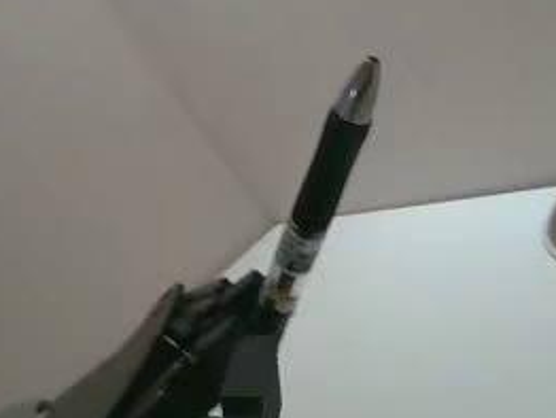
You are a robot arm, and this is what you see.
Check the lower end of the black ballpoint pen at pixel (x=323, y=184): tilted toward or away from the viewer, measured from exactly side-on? away
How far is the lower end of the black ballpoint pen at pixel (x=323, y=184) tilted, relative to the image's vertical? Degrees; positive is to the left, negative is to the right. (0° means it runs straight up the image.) 22
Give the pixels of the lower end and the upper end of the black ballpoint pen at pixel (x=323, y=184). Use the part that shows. (x=271, y=311) and (x=375, y=58)
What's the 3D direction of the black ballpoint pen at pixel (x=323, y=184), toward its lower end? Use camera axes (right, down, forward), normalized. (-0.27, 0.73, 0.62)
